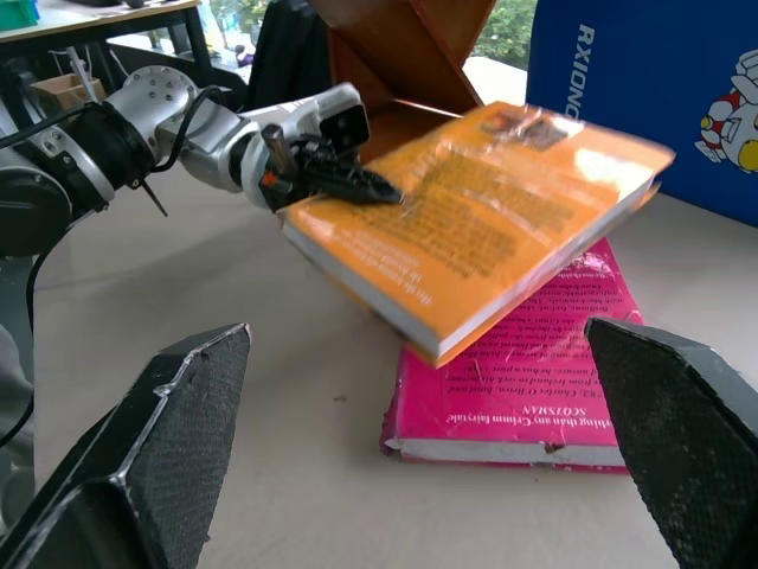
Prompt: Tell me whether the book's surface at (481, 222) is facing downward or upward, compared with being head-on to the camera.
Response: Up

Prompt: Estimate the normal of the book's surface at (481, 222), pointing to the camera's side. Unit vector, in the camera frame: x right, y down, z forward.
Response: [-0.10, -0.70, -0.70]

